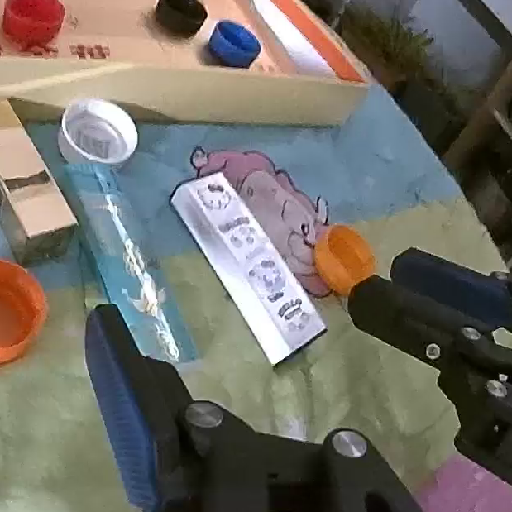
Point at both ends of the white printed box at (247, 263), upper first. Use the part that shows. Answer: (189, 177) and (300, 350)
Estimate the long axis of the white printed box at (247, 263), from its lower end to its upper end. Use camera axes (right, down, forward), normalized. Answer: [-0.56, -0.80, 0.20]
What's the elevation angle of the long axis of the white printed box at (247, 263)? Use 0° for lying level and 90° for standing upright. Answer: 0°.
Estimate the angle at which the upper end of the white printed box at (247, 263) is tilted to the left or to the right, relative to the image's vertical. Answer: 33° to the left.
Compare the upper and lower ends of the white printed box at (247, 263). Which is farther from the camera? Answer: The upper end.
